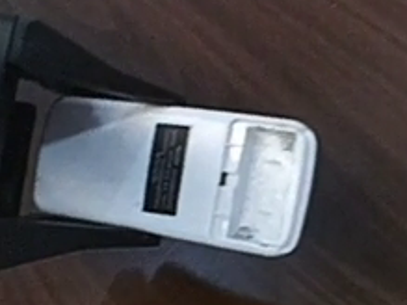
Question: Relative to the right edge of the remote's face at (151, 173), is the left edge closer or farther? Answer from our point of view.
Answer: farther

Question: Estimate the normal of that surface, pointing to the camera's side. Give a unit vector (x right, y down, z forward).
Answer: (-0.38, -0.13, -0.92)

